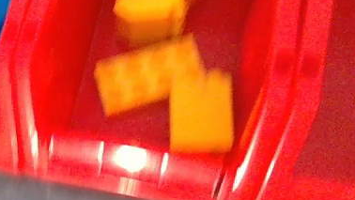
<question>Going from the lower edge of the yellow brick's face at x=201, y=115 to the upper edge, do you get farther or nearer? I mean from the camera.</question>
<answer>farther</answer>
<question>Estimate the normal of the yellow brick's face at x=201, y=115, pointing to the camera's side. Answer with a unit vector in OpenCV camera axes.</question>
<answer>[0.06, -0.43, -0.90]</answer>
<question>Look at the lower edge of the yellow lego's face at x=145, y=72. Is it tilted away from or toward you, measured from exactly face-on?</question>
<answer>toward</answer>
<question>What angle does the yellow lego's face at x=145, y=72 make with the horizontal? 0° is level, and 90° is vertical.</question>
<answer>3 degrees</answer>
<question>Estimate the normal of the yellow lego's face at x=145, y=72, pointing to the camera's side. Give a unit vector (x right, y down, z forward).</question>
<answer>[0.08, -0.38, -0.92]</answer>
